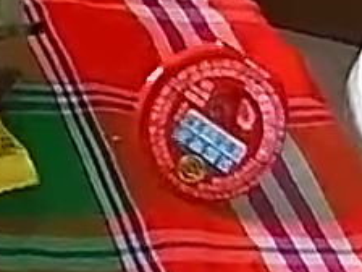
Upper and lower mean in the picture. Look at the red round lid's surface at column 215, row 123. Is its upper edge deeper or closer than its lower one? closer
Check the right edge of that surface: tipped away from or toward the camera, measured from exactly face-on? away from the camera
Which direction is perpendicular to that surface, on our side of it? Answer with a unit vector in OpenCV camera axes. (0.12, 0.29, -0.95)
